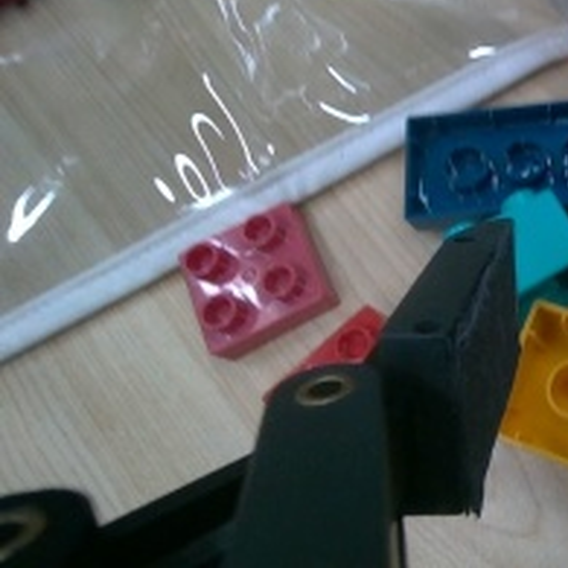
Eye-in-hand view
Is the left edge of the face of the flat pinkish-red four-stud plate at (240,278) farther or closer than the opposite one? Farther
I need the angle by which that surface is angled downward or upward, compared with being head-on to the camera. Upward by 20 deg
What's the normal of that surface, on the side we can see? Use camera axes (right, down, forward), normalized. x=-0.40, y=-0.29, z=-0.87
